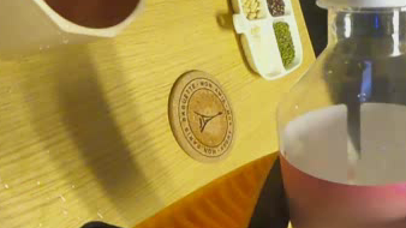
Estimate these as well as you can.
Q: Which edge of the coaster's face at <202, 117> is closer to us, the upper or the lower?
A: Lower.
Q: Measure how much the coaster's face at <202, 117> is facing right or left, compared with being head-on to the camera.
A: Right by 50 deg.
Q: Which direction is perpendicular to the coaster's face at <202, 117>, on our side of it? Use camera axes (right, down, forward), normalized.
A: x=0.75, y=-0.15, z=-0.64
